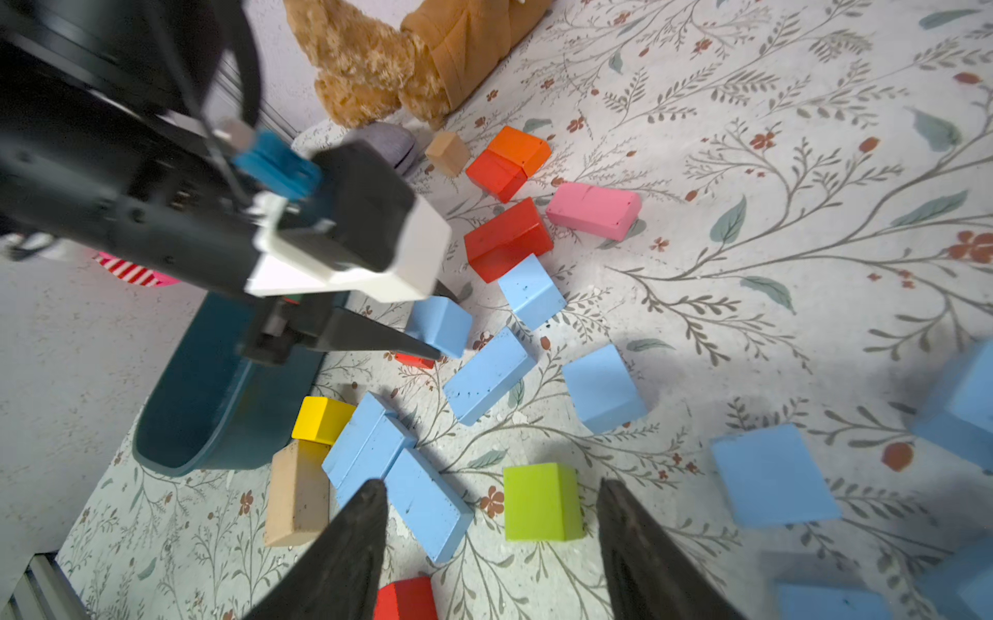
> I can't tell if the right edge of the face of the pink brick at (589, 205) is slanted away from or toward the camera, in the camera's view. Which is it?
Toward.
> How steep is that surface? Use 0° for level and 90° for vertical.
1 degree.
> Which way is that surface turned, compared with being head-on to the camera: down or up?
Up.
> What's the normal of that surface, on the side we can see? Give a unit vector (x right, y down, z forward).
[-0.48, -0.43, -0.77]
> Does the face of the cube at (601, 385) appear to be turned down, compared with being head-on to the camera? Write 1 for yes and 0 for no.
0
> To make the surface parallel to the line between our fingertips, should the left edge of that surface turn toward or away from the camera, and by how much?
Turn it toward the camera by 29 degrees.
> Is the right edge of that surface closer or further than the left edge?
Closer.
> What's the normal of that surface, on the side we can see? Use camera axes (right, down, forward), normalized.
[-0.48, -0.43, -0.77]
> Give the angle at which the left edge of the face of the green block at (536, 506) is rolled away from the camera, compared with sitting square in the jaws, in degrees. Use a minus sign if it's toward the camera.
29
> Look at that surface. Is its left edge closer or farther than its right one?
Farther.
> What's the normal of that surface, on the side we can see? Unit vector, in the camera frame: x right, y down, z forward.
[-0.47, -0.42, -0.77]
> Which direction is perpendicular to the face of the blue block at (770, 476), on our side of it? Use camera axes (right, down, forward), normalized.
[-0.47, -0.41, -0.78]
